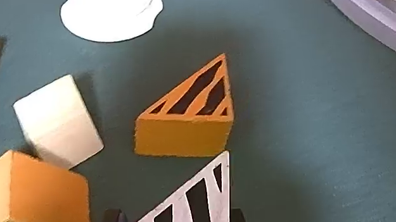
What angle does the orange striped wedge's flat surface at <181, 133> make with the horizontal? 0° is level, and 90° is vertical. 89 deg.
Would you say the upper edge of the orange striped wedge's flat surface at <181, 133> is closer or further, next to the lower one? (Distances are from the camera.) Closer.
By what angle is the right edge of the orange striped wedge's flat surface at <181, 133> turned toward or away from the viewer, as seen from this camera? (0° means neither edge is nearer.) 4 deg away.
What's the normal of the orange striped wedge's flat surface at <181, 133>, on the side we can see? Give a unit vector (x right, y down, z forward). (0.07, 0.78, -0.62)
